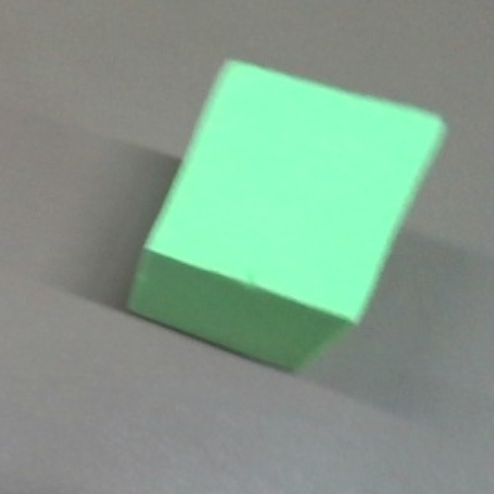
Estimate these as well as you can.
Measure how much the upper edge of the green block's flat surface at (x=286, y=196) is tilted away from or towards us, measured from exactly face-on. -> 26° away from us.
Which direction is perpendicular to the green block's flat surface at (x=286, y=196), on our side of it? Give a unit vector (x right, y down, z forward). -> [0.12, -0.38, -0.92]
